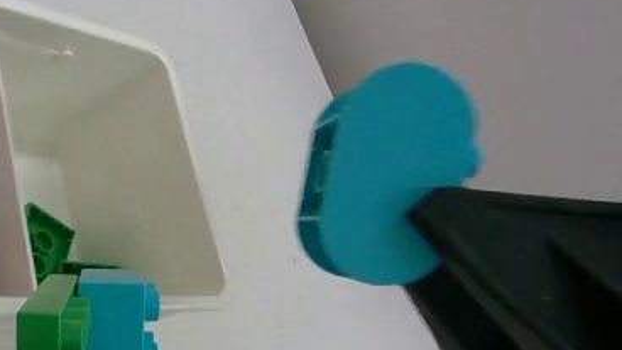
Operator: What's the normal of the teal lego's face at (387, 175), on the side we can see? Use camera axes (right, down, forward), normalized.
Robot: x=0.27, y=-0.02, z=-0.96
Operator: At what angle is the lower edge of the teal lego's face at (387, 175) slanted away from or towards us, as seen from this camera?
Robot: Towards by 1 degree.
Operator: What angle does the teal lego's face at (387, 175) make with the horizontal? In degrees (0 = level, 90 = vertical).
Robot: 49 degrees.
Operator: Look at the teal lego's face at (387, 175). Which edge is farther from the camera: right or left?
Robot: Right.
